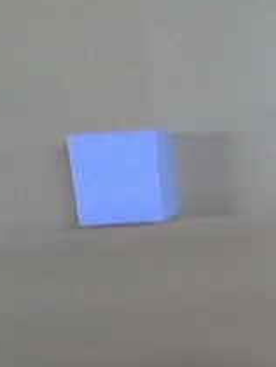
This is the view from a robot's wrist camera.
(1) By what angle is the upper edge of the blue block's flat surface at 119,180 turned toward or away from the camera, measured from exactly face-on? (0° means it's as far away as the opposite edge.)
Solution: 4 degrees toward the camera.
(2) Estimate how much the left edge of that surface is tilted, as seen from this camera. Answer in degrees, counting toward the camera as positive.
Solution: -15
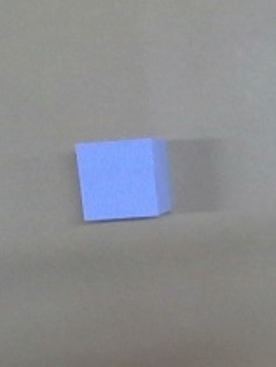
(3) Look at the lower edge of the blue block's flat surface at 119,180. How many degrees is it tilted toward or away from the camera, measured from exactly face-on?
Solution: 3 degrees away from the camera.
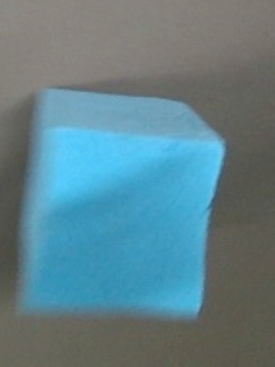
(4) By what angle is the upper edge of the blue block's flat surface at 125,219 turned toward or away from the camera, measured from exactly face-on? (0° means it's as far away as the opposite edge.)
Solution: 20 degrees toward the camera.
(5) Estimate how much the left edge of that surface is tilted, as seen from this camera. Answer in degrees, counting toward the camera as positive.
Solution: 8
